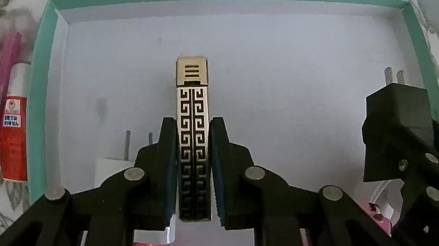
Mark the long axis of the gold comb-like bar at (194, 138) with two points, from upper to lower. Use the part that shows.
(192, 56) and (196, 220)
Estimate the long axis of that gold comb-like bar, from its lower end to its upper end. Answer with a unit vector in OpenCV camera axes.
x=-0.04, y=-1.00, z=0.06
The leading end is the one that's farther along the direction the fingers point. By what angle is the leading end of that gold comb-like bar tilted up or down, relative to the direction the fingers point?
57° up.
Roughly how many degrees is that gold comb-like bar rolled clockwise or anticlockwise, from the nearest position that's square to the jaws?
2° anticlockwise.
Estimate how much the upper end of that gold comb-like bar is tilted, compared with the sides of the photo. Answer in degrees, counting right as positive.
-1
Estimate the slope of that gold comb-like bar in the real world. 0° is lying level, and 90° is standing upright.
3°.
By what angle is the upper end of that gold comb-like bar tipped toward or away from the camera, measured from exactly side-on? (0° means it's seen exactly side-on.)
0°.
